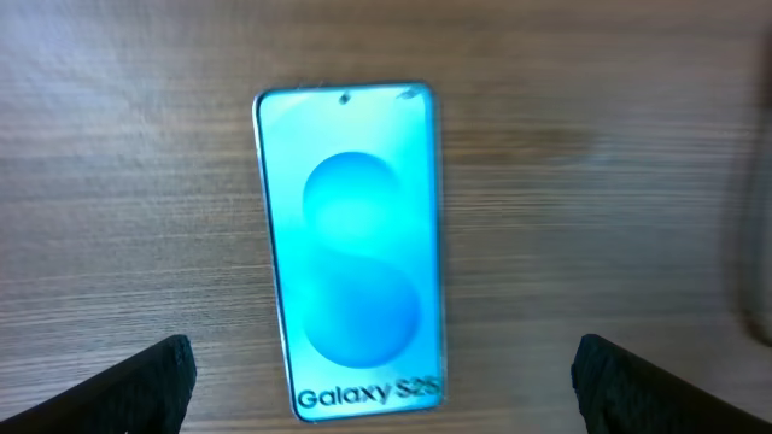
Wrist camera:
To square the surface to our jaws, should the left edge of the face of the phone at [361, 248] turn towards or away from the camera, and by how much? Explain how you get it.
Normal (right, down, forward): (0.13, 0.19, -0.97)
Line between the fingertips: (1.00, 0.01, 0.00)
Result: turn it away from the camera by 7 degrees

